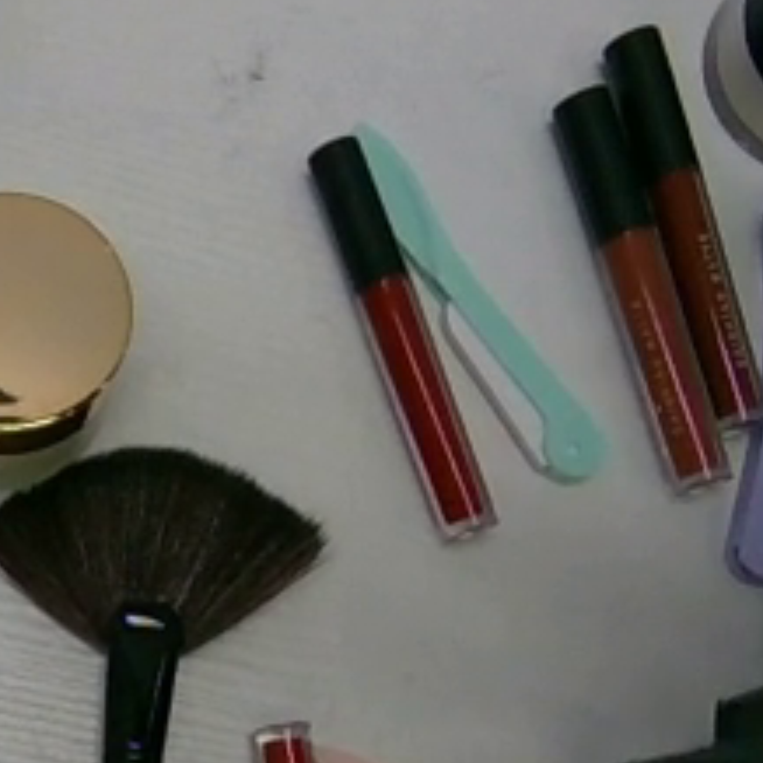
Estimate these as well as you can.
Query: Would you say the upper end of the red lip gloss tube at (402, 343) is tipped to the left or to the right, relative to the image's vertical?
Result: Left.
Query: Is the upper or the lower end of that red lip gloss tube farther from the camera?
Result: Upper.
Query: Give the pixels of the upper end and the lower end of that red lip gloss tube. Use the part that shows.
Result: (328, 144) and (472, 535)
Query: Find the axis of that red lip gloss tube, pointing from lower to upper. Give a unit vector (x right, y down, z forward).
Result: x=-0.35, y=-0.91, z=0.22
